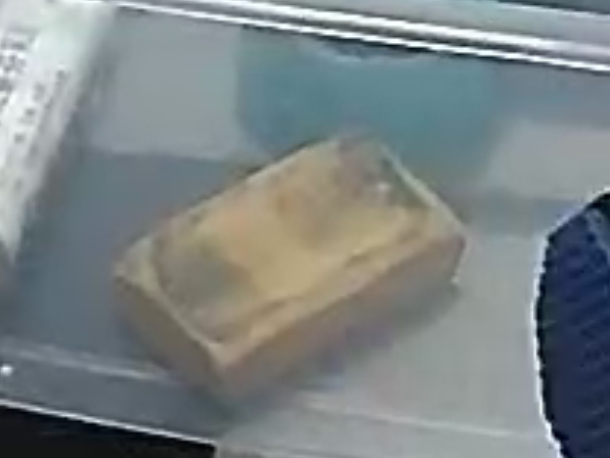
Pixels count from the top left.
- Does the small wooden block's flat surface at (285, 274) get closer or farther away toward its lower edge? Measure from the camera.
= Farther away
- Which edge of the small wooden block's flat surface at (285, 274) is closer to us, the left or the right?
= Right
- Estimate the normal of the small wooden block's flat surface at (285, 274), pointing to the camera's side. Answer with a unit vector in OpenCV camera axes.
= (-0.18, 0.70, -0.69)
